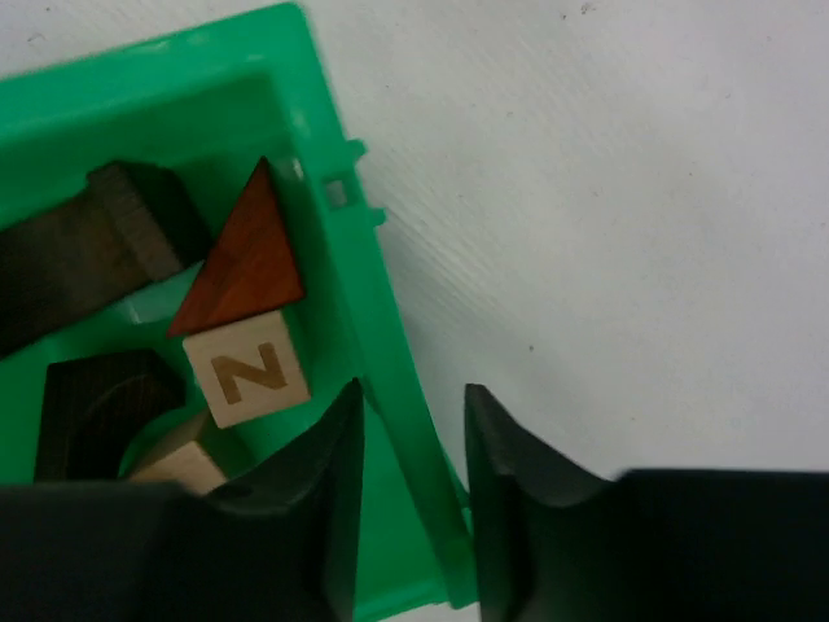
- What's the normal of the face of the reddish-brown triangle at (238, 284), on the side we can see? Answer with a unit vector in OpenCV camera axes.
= (0.08, -0.13, -0.99)
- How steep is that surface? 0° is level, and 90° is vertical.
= 21°
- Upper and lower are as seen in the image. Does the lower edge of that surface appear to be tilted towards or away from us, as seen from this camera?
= towards
